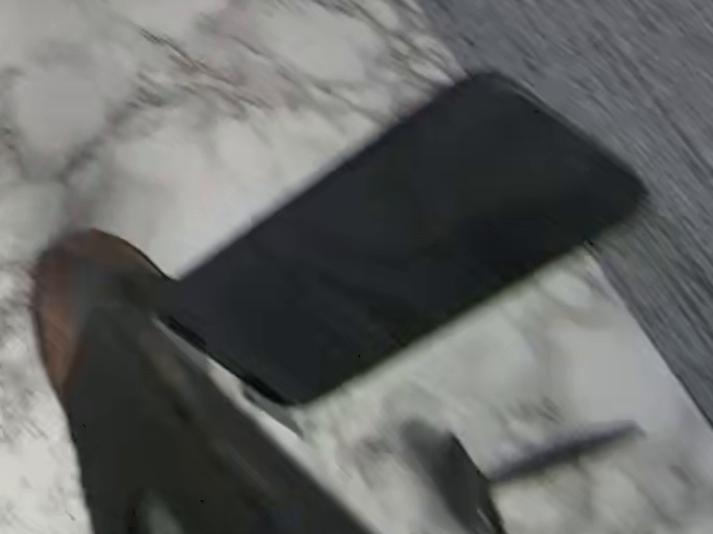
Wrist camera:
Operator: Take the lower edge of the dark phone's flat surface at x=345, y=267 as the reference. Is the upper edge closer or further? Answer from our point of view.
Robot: closer
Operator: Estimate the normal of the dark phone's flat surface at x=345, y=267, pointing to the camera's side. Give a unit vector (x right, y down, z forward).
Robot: x=-0.02, y=0.48, z=-0.88
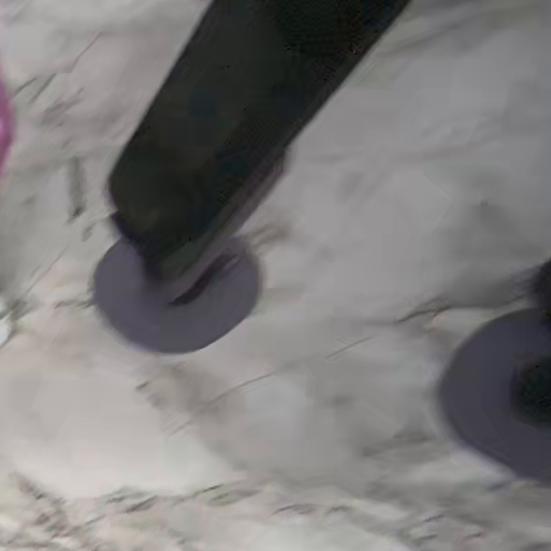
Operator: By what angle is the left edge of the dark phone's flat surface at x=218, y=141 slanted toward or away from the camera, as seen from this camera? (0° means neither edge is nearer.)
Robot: 47° away from the camera
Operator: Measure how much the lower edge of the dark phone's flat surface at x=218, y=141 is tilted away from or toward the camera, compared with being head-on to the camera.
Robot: 1° away from the camera
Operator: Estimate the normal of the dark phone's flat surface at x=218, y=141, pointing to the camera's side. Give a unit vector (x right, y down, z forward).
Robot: x=-0.68, y=0.07, z=-0.73
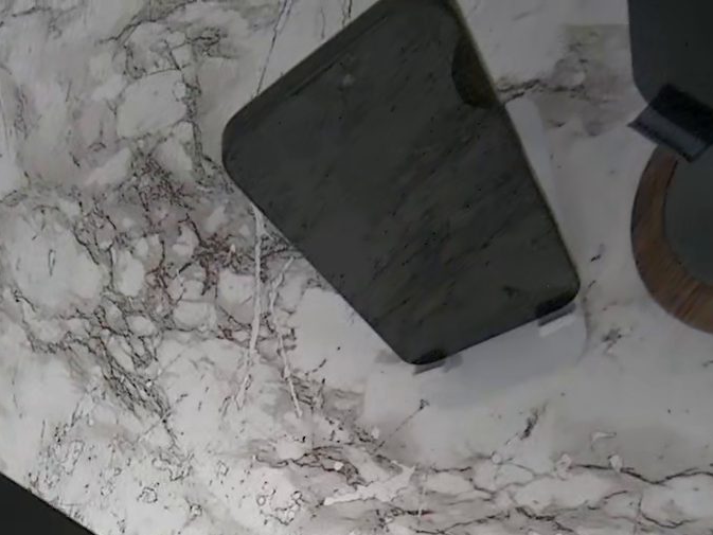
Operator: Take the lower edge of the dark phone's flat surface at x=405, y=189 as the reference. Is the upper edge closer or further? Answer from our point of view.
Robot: closer
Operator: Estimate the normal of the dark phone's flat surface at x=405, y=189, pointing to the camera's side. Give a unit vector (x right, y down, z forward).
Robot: x=0.14, y=0.77, z=-0.62
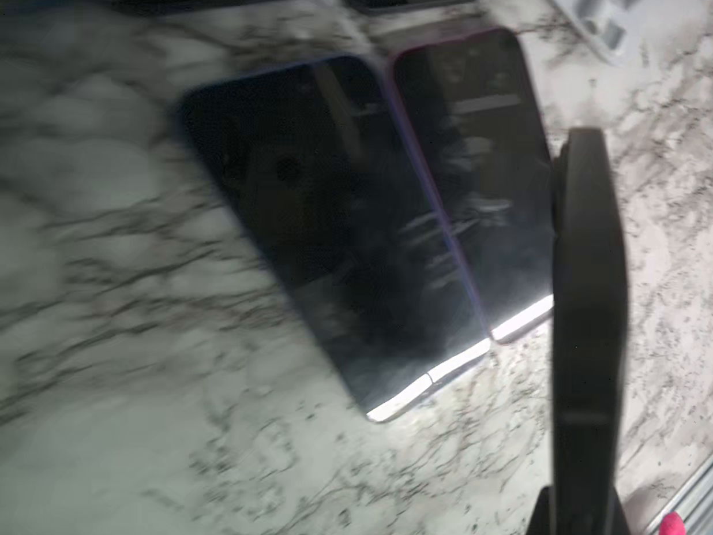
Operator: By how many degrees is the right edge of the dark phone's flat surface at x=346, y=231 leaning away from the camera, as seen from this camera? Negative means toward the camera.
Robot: 7
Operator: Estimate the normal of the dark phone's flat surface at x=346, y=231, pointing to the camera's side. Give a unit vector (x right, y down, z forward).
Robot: x=0.13, y=0.18, z=-0.97
